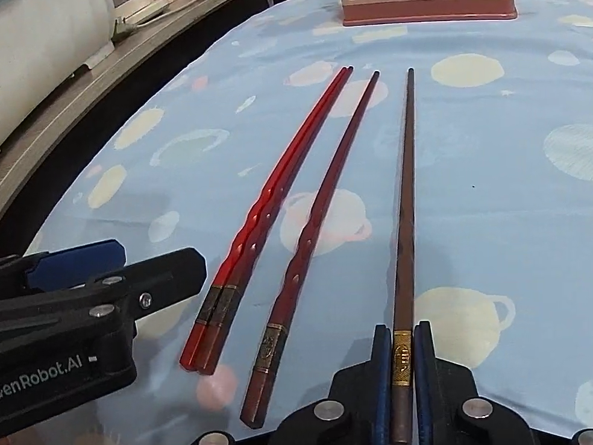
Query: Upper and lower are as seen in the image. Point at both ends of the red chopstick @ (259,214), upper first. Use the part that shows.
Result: (352,67) and (186,370)
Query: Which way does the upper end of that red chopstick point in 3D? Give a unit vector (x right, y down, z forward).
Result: x=0.36, y=-0.75, z=0.55
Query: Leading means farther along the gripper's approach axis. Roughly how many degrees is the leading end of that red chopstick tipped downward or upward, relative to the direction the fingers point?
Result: upward by 38°
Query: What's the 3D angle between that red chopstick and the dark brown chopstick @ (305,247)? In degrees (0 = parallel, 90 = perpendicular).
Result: 3°
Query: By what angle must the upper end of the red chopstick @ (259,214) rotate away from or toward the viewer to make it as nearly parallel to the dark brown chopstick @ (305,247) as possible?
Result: turn it away from the viewer by 2°
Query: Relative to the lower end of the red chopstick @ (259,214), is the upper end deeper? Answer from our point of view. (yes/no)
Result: yes
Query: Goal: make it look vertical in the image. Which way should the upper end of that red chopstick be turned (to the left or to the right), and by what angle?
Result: turn it to the left by 29°
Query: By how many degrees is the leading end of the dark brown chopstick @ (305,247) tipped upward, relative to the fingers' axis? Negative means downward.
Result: 38
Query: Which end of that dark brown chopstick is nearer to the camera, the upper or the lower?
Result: the lower end
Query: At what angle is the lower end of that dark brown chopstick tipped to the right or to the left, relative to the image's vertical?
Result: to the left by 20°
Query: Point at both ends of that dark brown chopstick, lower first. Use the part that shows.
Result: (249,426) and (377,72)
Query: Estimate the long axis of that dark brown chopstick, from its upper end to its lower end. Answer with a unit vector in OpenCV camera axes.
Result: x=-0.31, y=0.75, z=-0.58
